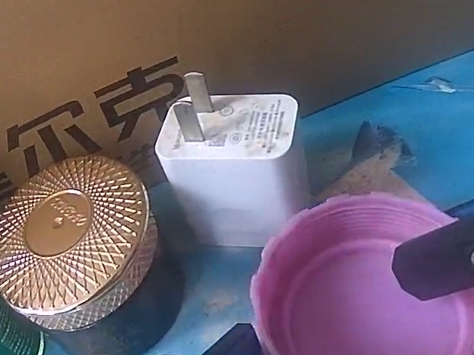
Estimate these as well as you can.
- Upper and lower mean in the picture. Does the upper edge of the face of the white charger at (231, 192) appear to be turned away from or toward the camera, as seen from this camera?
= Toward.
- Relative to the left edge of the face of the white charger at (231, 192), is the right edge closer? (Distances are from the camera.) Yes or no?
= Yes.
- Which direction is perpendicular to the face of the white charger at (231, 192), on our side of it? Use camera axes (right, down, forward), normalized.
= (-0.19, 0.76, -0.63)
